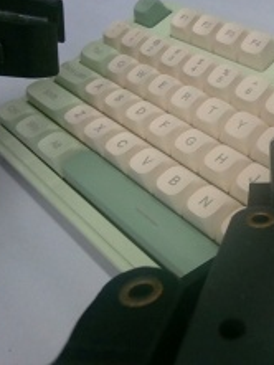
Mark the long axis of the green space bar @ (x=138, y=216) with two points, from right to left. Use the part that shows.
(x=202, y=269) and (x=69, y=158)

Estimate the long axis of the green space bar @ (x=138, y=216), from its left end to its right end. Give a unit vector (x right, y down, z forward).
x=0.56, y=0.46, z=-0.69

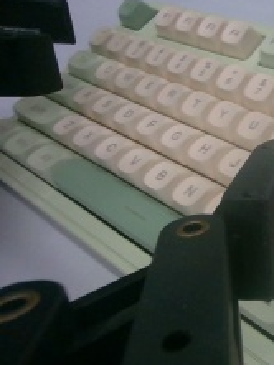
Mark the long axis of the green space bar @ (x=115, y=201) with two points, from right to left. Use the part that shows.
(x=165, y=235) and (x=58, y=164)

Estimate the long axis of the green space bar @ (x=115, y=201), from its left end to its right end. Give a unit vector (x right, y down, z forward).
x=0.52, y=0.36, z=-0.78

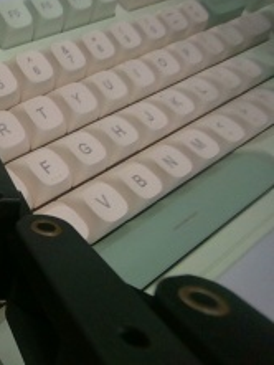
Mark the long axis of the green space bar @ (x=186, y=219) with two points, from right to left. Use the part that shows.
(x=272, y=158) and (x=115, y=271)

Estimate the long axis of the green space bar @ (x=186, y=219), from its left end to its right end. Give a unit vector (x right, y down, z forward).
x=0.54, y=-0.38, z=0.76

